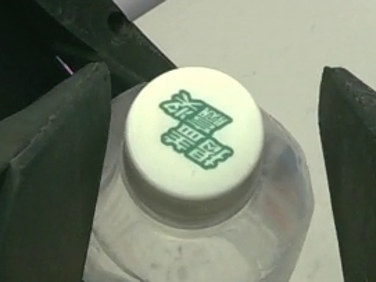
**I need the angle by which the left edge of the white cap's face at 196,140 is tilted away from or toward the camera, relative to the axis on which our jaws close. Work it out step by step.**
Normal (right, down, forward): x=-0.01, y=-0.33, z=-0.94
Line between the fingertips: x=1.00, y=0.01, z=-0.05
Result: 2° toward

